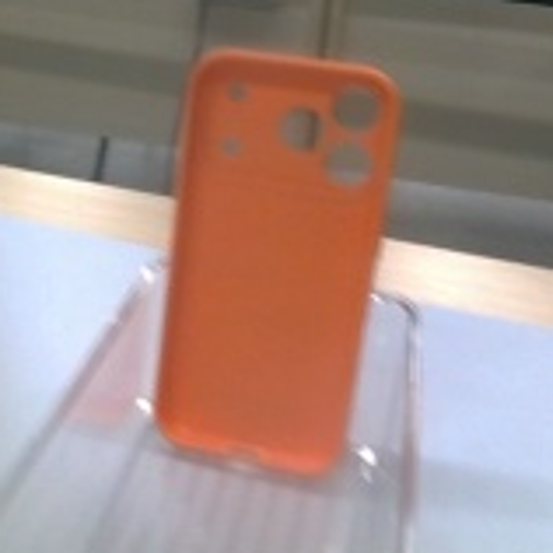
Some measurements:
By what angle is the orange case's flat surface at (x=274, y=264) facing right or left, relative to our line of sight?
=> Left by 7 deg.
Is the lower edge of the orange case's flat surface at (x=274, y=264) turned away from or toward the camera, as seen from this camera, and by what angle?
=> Away by 16 deg.
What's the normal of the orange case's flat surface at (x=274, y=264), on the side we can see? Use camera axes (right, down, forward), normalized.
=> [-0.12, 0.28, -0.95]
